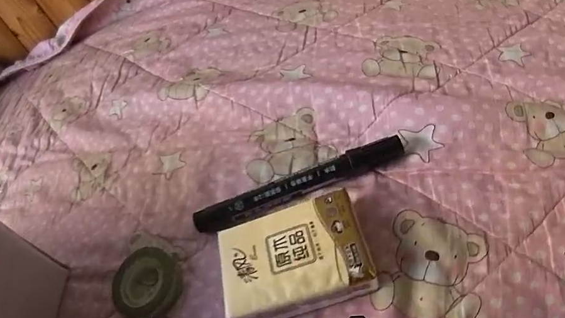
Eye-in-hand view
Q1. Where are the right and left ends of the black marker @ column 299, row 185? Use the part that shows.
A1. column 403, row 143 and column 195, row 227

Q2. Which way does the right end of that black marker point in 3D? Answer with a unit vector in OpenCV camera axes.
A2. x=0.92, y=-0.38, z=-0.07

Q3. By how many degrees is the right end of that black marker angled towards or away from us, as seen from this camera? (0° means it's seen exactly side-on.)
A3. Towards by 4 deg.

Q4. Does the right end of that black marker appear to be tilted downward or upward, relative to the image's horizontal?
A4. Up.

